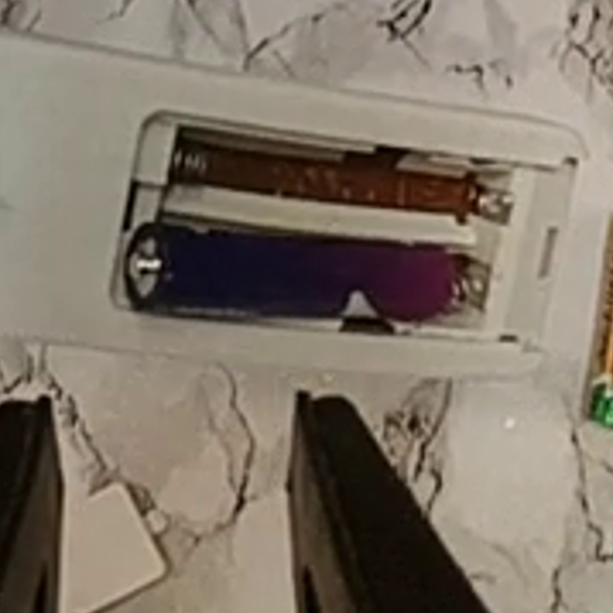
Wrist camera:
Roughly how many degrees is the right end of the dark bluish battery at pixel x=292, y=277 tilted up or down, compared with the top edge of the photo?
4° down
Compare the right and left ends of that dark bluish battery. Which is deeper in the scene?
the right end
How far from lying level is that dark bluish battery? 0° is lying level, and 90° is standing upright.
48°
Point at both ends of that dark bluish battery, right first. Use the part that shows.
x=461, y=285 and x=124, y=264
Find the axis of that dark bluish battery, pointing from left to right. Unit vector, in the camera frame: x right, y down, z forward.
(0.89, 0.05, 0.45)
